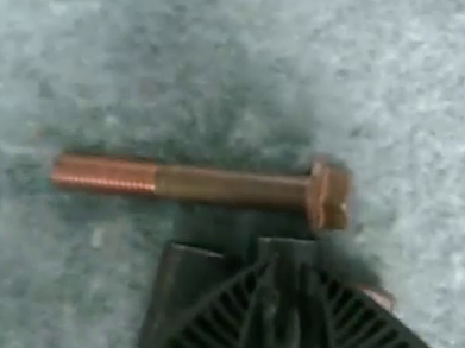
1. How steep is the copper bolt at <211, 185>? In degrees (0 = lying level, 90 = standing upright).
0 degrees.
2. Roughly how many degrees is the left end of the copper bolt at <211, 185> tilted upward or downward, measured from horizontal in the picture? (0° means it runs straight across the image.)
6 degrees up.
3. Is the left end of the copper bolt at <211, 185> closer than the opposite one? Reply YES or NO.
NO
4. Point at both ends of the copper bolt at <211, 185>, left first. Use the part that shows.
<51, 169> and <351, 198>
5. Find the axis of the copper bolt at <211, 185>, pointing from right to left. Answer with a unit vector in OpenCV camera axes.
(-0.98, -0.10, 0.16)
